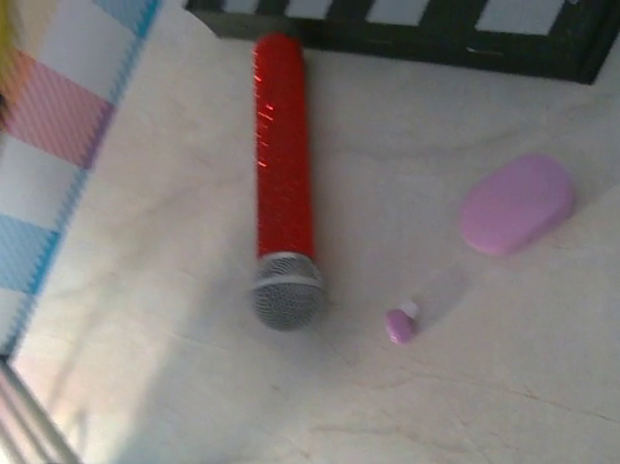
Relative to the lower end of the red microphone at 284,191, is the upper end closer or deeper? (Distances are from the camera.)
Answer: Deeper.
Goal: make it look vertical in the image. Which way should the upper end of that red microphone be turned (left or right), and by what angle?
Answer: Turn it right by 3 degrees.
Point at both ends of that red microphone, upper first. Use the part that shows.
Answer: 276,34 and 292,330
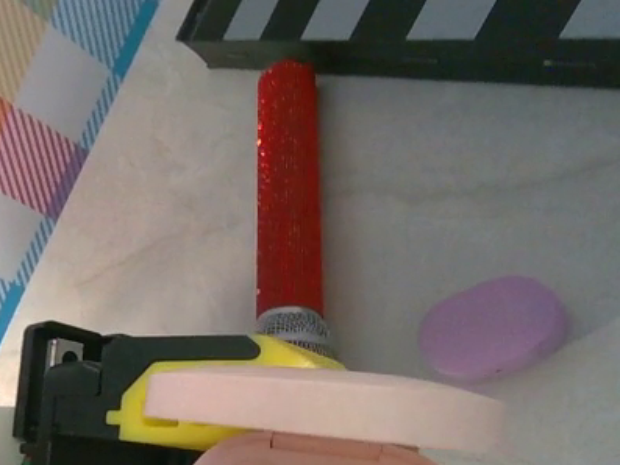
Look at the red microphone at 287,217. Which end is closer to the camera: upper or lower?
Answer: Lower.
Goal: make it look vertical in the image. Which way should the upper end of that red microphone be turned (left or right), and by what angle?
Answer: Turn it right by 1 degree.
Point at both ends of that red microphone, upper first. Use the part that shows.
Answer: 285,61 and 289,359
